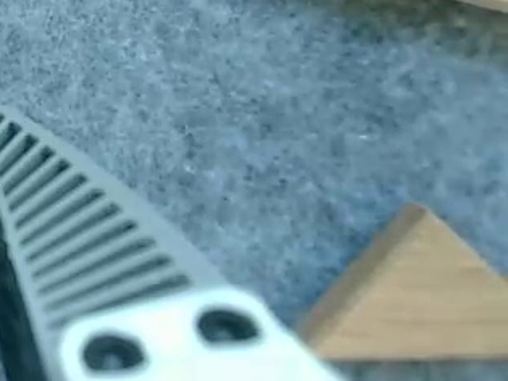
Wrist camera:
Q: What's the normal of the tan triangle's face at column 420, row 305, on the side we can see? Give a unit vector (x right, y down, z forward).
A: [0.31, 0.14, -0.94]
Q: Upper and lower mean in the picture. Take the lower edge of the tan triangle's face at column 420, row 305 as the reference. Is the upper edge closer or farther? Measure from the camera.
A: closer
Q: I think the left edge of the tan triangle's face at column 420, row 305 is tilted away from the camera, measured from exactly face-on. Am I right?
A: no
